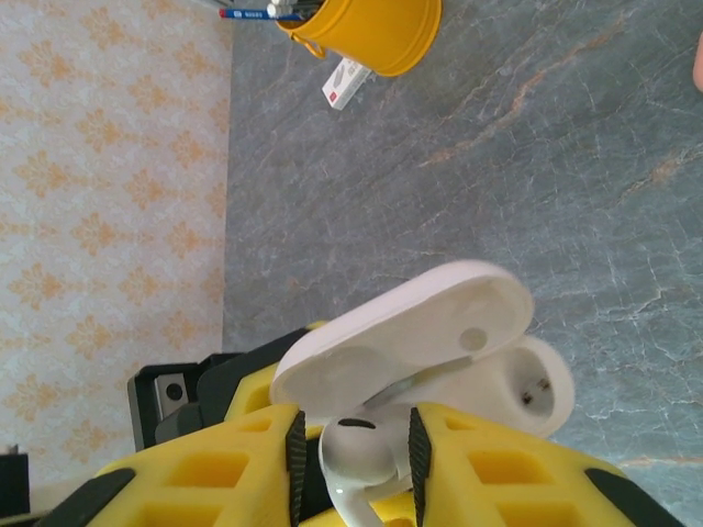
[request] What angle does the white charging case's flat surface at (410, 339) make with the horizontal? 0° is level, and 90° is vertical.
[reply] 55 degrees
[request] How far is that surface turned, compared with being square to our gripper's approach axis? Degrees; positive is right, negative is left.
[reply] 1
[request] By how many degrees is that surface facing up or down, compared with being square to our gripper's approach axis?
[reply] 5 degrees down
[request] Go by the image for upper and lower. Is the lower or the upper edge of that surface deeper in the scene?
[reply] lower
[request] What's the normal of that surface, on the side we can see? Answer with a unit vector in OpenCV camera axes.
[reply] x=0.00, y=0.52, z=-0.85
